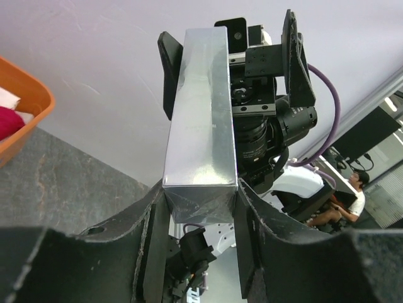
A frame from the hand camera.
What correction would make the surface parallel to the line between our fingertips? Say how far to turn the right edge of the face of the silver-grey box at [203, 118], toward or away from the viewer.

turn it 3 deg away from the viewer

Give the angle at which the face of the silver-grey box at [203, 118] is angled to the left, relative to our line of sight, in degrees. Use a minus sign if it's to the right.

5

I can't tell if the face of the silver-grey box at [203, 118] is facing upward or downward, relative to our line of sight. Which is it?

up

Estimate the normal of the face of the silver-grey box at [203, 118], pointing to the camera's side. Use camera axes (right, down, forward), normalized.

(-0.07, -0.61, -0.79)

